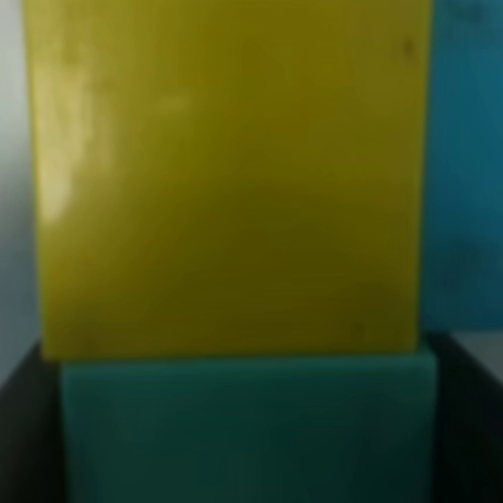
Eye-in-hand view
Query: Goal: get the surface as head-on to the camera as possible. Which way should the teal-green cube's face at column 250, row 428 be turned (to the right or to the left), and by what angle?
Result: Turn it 4 degrees left
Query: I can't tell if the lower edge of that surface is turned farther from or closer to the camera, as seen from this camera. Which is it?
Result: Farther
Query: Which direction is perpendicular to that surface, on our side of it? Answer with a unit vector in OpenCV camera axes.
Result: x=0.06, y=0.39, z=-0.92
